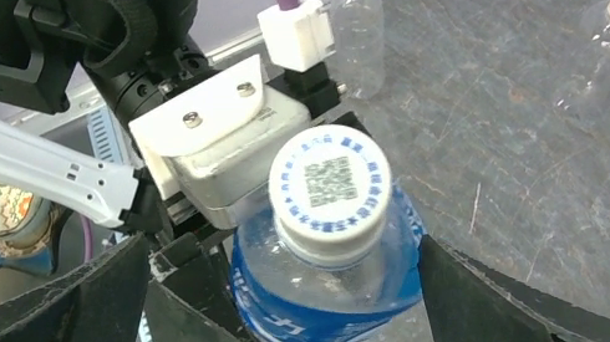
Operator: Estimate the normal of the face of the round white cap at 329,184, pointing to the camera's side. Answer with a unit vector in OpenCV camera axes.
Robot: x=-0.10, y=-0.36, z=-0.93
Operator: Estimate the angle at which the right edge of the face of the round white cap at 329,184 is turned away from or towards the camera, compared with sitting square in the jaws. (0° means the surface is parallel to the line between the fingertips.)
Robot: towards by 7 degrees
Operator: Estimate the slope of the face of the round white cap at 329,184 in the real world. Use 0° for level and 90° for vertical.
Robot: 4 degrees
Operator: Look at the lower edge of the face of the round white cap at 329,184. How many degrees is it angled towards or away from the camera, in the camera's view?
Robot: towards by 19 degrees
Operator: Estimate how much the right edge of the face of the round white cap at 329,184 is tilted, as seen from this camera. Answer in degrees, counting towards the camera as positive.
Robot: 3
